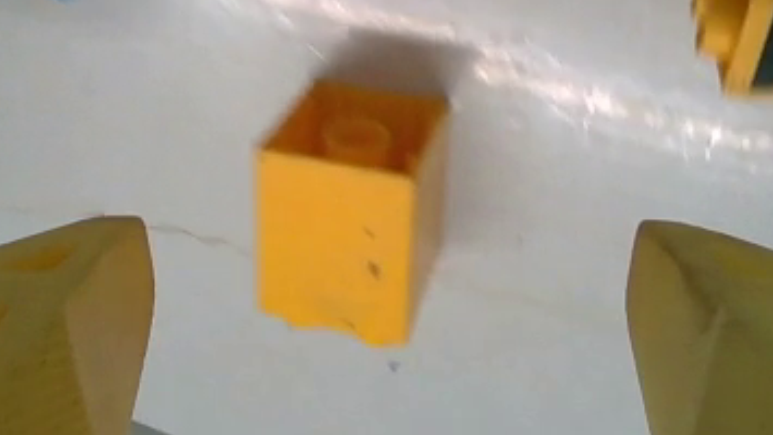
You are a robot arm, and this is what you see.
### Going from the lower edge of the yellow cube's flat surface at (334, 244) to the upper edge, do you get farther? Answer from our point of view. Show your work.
Normal (right, down, forward): [-0.27, 0.53, -0.80]
Result: Nope.

